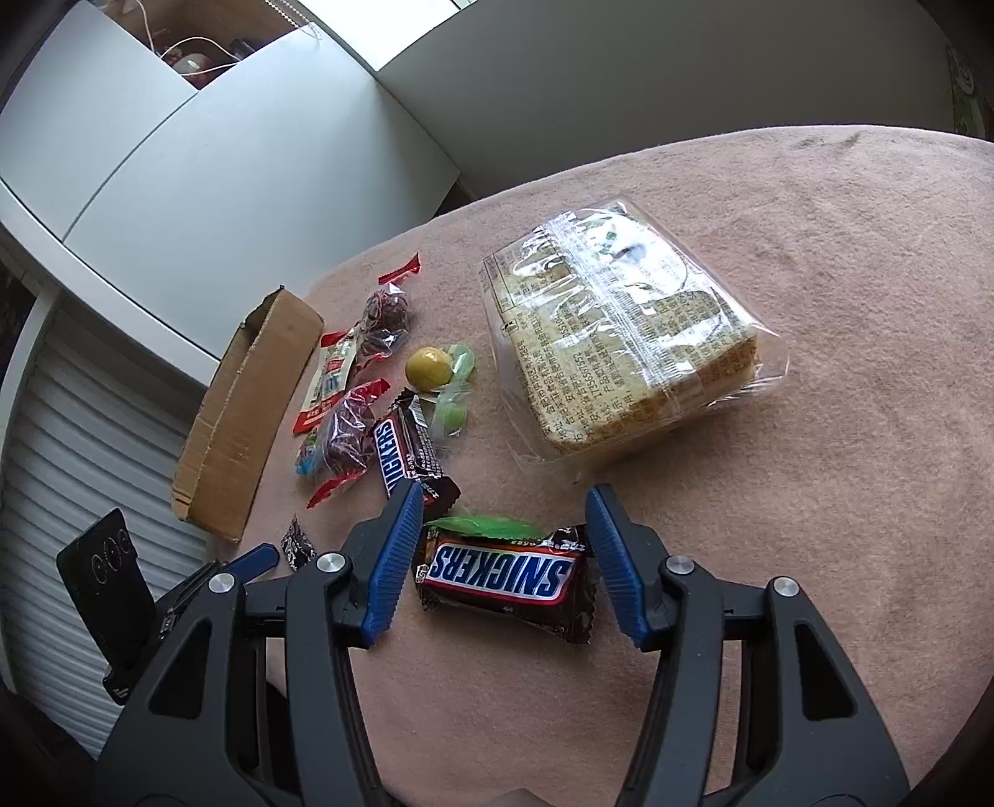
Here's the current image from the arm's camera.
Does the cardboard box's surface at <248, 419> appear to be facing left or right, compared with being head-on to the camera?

Right

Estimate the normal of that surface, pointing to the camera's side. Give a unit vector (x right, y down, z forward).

(0.87, 0.00, -0.49)

